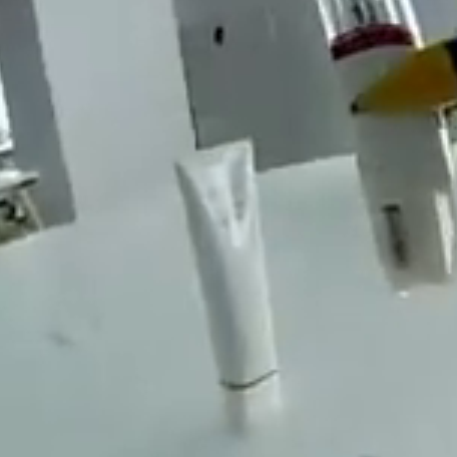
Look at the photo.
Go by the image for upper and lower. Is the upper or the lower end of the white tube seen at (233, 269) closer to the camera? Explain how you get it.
Ends: upper (212, 144); lower (252, 395)
Axis, lower to upper (right, down, forward): [-0.15, -0.97, -0.21]
Result: Upper

